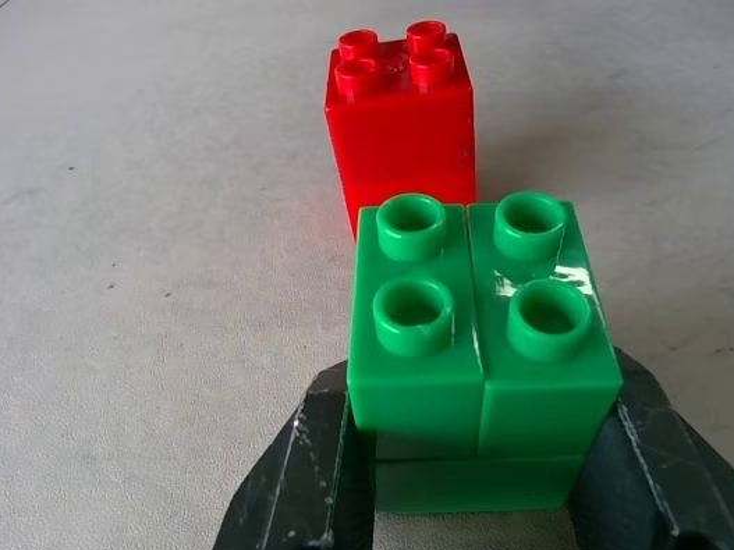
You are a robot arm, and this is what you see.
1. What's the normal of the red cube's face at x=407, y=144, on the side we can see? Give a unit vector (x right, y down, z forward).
(-0.09, 0.68, -0.73)
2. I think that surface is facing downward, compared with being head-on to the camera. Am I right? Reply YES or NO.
YES
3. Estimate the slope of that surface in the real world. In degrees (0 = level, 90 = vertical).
90°.
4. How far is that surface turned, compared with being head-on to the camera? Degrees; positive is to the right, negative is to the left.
-3
